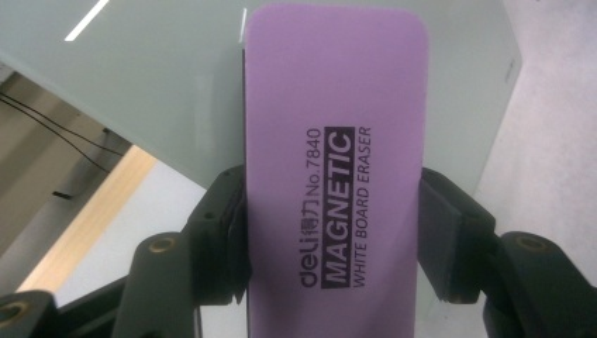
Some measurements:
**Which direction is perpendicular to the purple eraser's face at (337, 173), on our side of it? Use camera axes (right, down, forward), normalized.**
[0.08, 0.07, -0.99]

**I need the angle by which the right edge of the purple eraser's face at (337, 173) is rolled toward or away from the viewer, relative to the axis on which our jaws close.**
5 degrees away

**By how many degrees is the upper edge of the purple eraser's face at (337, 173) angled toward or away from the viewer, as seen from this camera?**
5 degrees toward

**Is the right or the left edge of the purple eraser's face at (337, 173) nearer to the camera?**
Left

